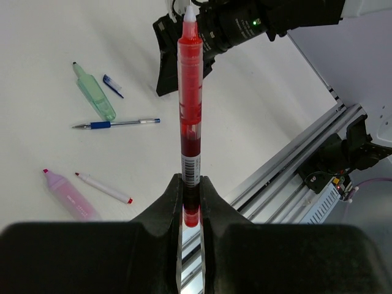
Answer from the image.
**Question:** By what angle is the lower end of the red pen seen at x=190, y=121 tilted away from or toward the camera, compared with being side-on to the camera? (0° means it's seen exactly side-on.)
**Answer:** away by 35 deg

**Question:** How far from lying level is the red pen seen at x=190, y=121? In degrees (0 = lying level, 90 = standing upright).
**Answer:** 50 deg

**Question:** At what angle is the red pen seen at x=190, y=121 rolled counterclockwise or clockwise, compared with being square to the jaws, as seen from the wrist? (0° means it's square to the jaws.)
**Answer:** counterclockwise by 1 deg

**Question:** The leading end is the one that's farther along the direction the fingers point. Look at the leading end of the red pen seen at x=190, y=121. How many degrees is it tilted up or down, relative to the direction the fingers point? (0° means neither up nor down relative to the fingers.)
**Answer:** up by 75 deg

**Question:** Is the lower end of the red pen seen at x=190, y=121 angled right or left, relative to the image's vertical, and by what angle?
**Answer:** right by 1 deg

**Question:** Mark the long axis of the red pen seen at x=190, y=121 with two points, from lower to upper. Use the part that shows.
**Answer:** x=192, y=226 and x=188, y=6

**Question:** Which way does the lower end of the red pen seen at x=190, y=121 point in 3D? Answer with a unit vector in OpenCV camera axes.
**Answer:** [0.00, 0.82, 0.57]

